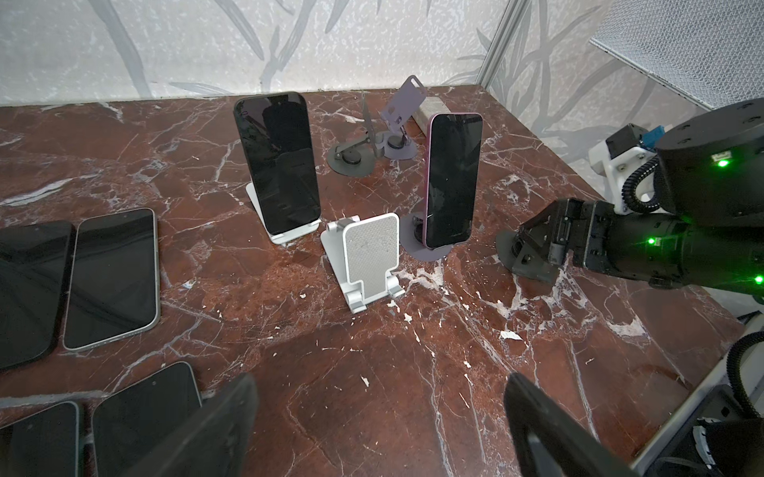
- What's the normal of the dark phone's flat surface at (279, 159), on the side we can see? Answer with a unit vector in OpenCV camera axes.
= x=0.59, y=0.50, z=-0.63
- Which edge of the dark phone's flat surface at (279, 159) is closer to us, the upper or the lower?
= Upper.
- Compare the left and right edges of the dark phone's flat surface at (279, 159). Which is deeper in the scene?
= Right.
